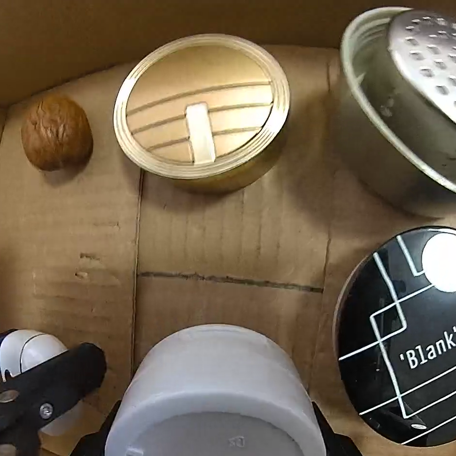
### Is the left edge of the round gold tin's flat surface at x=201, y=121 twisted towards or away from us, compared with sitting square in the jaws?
away

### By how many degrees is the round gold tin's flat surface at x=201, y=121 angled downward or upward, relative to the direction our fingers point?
1° down

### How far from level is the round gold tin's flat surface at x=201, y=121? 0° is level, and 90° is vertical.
2°

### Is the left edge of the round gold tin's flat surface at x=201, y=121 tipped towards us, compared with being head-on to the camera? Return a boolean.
false

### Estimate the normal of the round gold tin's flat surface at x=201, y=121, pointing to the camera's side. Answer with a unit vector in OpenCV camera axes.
[-0.19, -0.06, -0.98]

